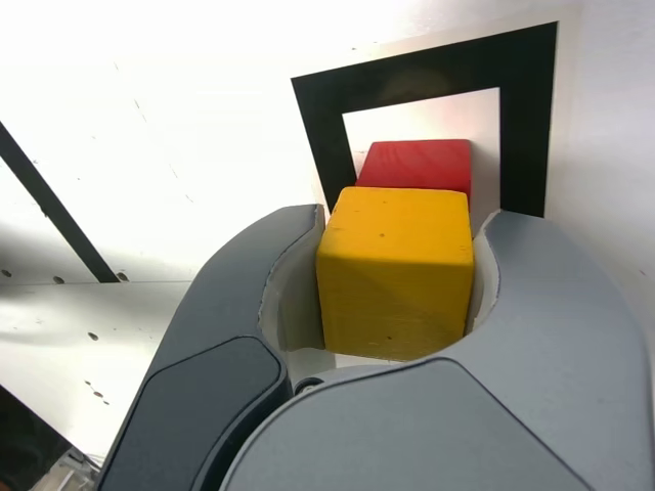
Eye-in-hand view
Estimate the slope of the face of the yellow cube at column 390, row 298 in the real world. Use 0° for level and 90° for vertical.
8 deg
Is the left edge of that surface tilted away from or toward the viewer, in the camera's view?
Away
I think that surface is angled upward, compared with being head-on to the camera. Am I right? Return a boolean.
False
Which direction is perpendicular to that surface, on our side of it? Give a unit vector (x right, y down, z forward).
[-0.25, 0.50, -0.83]
